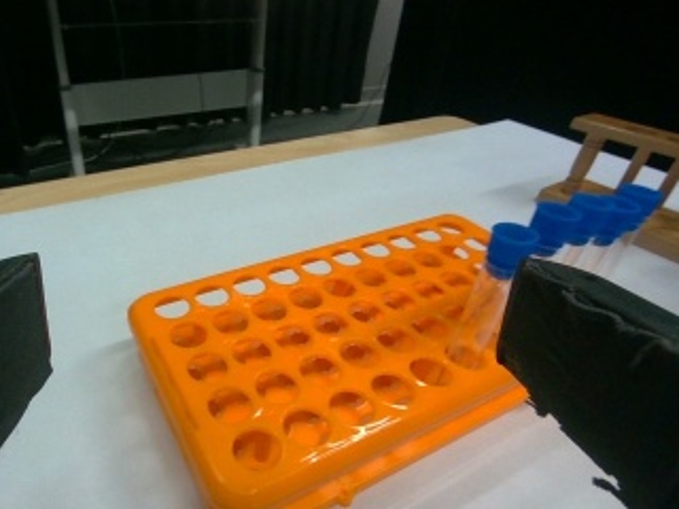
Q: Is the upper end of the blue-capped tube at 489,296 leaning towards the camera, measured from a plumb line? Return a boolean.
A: True
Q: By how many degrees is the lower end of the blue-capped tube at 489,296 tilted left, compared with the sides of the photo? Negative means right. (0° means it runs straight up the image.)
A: 21
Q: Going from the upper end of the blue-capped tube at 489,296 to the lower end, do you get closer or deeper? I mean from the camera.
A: Deeper.
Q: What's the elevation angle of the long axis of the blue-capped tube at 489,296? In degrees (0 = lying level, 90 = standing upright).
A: 80 deg.
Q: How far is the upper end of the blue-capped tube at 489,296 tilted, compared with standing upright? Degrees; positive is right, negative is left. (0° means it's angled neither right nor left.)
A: -2
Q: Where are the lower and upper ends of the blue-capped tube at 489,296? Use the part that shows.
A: 461,365 and 517,224
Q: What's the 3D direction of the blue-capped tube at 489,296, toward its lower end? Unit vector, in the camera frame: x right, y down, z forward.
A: x=-0.05, y=0.74, z=0.67
